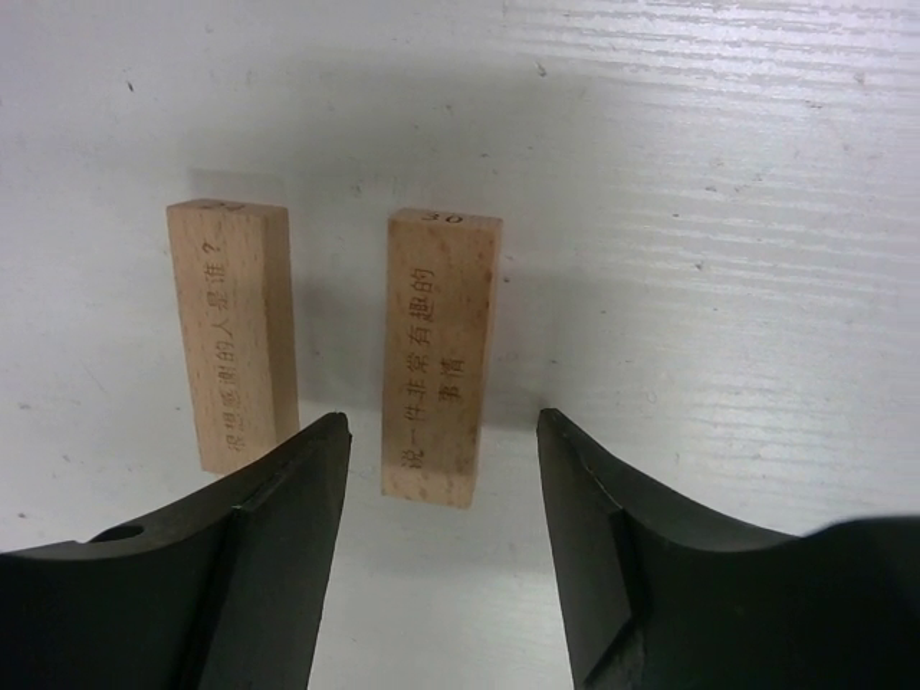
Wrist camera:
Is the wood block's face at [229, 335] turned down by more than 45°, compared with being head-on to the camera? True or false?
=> False
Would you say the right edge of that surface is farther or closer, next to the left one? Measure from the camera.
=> Closer
